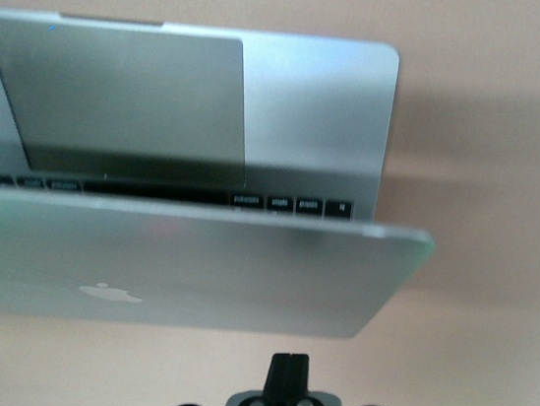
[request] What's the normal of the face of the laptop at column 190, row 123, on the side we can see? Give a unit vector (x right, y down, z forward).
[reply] (-0.13, 0.40, -0.91)
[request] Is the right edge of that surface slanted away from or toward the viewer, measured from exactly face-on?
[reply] toward
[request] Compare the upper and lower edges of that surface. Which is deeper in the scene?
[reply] lower
